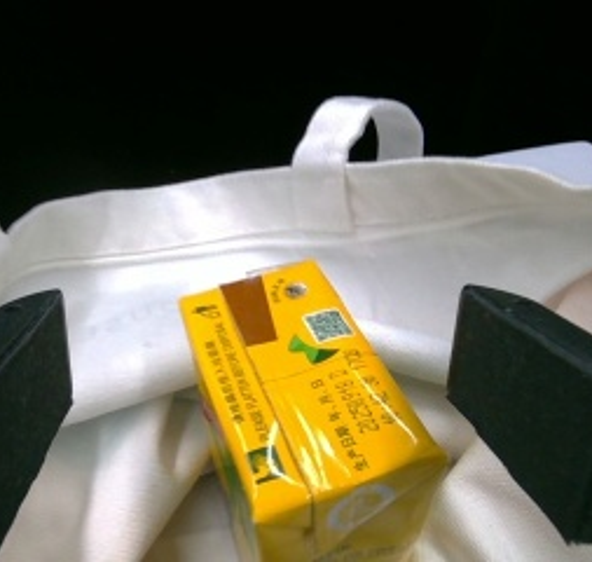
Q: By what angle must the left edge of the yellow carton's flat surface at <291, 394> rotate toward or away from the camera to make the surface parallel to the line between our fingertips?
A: Turn it toward the camera by 9°.
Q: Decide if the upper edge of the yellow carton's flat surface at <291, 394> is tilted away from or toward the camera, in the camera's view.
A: Away.
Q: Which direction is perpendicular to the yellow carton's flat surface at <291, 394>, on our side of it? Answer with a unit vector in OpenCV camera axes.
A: (-0.04, -0.73, -0.69)
